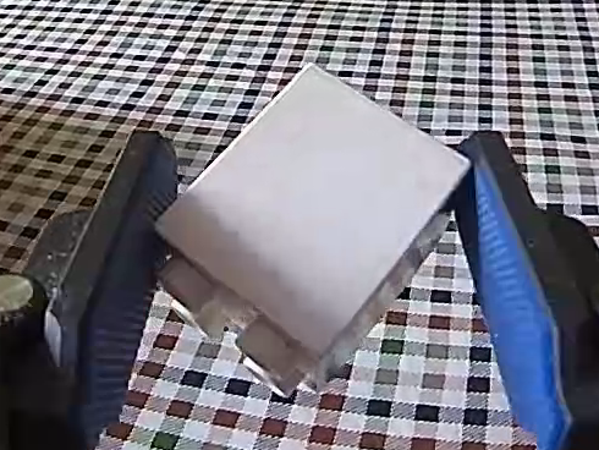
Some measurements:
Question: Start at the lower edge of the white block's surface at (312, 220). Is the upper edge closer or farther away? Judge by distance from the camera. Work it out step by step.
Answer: Normal (right, down, forward): x=-0.06, y=-0.33, z=-0.94
Result: farther away

